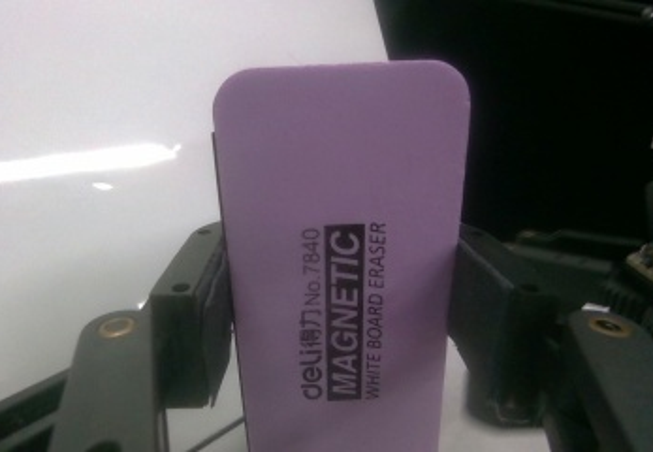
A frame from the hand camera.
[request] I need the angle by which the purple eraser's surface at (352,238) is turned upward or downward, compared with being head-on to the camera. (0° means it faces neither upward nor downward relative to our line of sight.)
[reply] down by 12°
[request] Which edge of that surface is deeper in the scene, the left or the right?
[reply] right
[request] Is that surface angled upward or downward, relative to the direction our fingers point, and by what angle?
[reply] up by 7°
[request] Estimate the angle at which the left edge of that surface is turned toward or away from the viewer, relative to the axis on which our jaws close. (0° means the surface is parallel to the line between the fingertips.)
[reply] toward by 1°
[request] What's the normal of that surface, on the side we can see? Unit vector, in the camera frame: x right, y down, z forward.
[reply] x=0.08, y=0.18, z=-0.98
